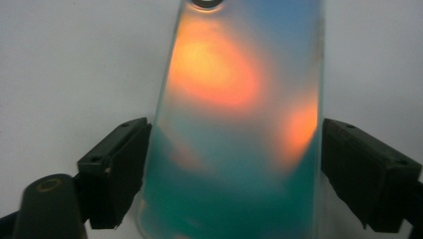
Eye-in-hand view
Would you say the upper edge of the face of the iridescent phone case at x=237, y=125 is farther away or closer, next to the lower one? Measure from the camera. farther away
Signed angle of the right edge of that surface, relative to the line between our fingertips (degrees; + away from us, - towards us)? -3
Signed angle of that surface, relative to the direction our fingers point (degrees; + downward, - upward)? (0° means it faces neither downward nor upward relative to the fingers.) -34
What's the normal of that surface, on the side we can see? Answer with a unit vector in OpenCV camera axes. x=-0.03, y=-0.28, z=-0.96
